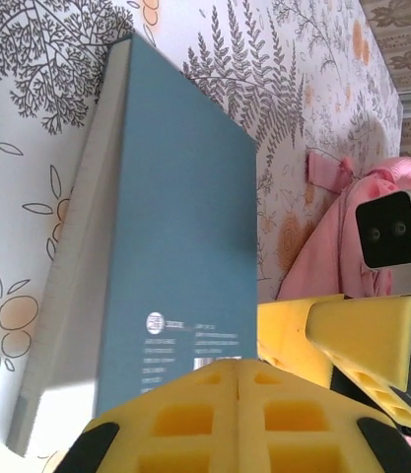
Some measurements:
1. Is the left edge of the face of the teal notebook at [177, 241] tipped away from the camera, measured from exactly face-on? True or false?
false
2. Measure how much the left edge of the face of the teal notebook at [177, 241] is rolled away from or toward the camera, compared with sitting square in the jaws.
toward the camera by 58 deg
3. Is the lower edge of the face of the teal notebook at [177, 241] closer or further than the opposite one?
closer
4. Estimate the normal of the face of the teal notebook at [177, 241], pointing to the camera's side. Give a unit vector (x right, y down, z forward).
x=0.80, y=-0.11, z=-0.59
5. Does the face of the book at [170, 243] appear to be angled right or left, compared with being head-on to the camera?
right
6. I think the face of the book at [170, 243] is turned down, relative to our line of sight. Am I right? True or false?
false
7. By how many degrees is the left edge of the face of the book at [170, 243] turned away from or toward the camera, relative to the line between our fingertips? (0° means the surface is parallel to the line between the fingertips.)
toward the camera by 58 deg
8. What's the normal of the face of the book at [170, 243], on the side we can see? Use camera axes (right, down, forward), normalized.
x=0.80, y=-0.11, z=-0.59
